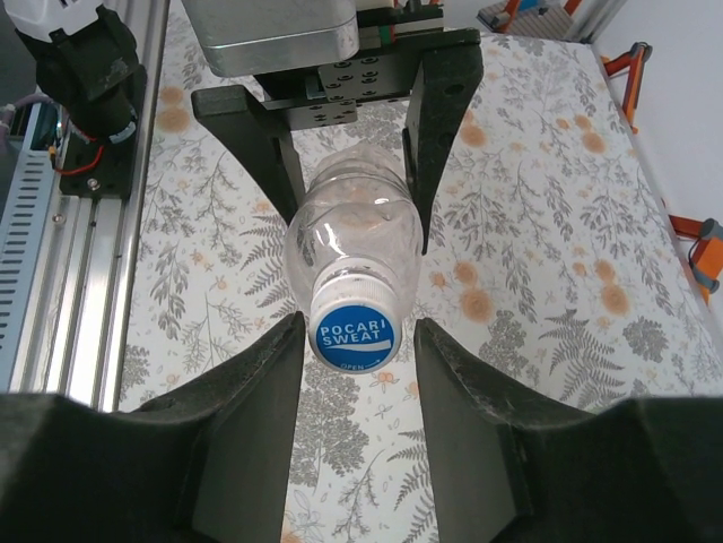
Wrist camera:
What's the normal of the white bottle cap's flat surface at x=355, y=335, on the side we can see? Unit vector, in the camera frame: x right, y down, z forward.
[0.03, 0.37, -0.93]
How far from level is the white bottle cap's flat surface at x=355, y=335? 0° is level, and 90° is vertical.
47 deg
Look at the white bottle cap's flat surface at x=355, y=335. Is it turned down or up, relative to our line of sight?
down
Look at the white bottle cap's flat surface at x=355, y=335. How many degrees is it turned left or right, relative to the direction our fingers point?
2 deg right
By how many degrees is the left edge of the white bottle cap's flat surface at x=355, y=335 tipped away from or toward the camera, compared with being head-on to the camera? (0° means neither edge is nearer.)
1 deg toward the camera
